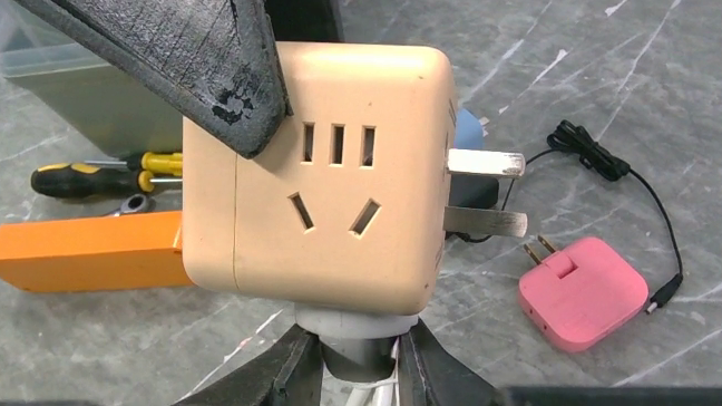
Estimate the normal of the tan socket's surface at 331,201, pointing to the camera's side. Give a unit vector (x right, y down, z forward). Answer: [-0.19, 0.04, -0.98]
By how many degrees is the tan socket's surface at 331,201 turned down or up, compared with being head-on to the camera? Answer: Down by 2°
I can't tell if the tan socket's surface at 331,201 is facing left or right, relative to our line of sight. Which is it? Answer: Left
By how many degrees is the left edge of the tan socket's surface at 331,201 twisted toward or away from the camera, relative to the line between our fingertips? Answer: Away from the camera by 8°
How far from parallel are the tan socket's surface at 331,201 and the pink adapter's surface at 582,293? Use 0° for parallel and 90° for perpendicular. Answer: 39°
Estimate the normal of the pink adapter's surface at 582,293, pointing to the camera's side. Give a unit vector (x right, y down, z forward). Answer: [-0.20, -0.60, -0.78]
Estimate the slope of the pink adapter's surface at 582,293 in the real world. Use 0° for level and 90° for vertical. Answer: 1°
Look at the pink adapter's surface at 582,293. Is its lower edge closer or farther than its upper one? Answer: Closer
